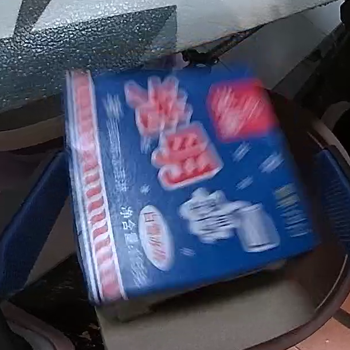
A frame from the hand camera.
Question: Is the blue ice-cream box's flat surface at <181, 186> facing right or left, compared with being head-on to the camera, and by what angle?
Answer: 13° right.

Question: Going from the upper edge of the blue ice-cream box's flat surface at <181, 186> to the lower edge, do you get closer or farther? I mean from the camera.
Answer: Closer.

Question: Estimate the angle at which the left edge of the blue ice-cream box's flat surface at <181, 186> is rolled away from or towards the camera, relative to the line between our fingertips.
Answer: 13° towards the camera.

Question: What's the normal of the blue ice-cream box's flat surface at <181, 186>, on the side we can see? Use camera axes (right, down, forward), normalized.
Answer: (0.20, -0.33, -0.92)

